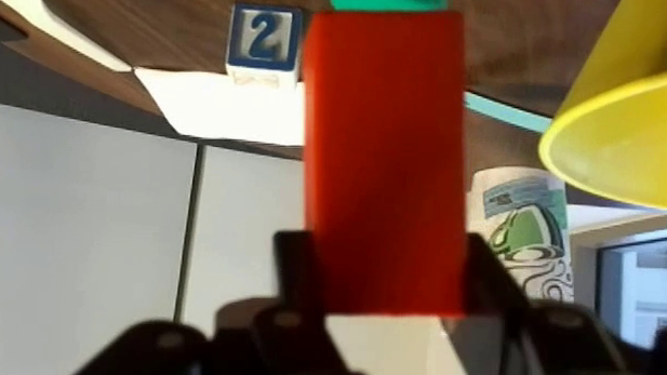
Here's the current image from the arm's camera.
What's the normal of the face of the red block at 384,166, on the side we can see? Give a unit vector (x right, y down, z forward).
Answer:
[-0.02, -0.17, -0.99]
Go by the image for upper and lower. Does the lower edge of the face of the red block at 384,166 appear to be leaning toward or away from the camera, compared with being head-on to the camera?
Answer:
Toward the camera
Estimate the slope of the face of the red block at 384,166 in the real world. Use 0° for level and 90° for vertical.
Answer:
86°
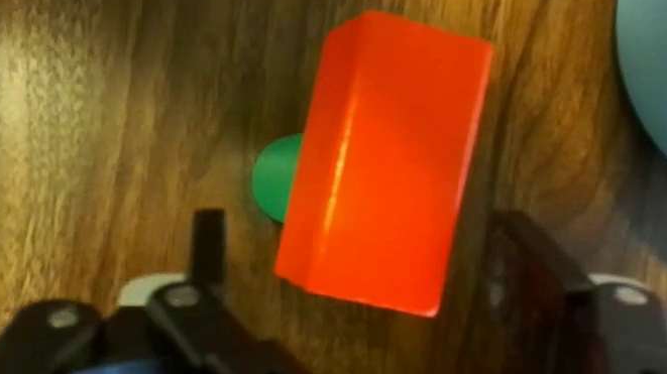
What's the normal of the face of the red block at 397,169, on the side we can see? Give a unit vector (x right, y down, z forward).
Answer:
[0.27, 0.05, -0.96]
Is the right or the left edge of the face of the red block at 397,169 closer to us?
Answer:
The left edge
